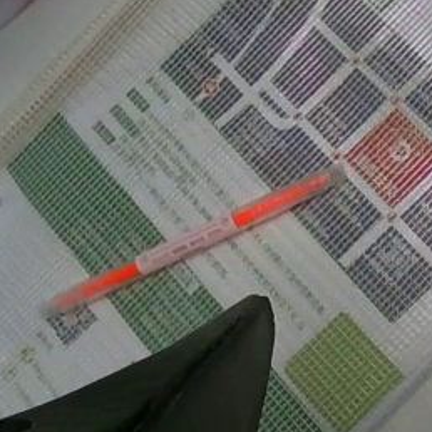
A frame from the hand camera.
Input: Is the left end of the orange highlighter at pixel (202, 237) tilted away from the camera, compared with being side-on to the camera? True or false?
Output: true
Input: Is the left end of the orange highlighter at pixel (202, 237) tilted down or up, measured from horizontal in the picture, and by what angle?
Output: 25° down
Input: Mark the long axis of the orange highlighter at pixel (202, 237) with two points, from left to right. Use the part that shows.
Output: (42, 312) and (343, 171)
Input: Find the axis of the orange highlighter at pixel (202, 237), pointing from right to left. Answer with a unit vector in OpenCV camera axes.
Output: x=-0.86, y=0.42, z=0.30
